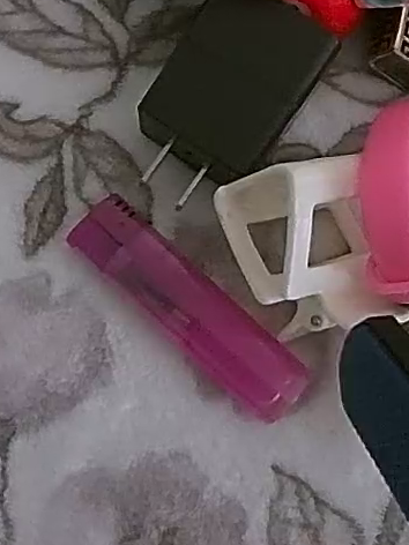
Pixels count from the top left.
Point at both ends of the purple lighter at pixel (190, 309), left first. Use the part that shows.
(89, 209) and (291, 408)
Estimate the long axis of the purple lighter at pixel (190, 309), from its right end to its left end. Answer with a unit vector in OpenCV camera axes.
[-0.72, -0.70, 0.00]
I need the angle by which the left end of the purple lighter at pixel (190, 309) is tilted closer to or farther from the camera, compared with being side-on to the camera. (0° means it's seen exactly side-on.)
Closer to the camera by 1°.
